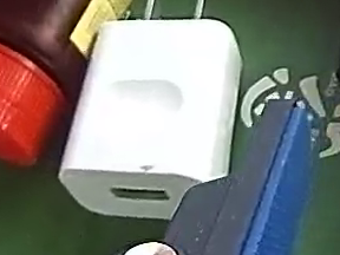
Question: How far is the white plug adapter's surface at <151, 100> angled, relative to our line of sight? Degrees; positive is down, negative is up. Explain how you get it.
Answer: Normal (right, down, forward): x=-0.26, y=-0.52, z=-0.81
Result: -35

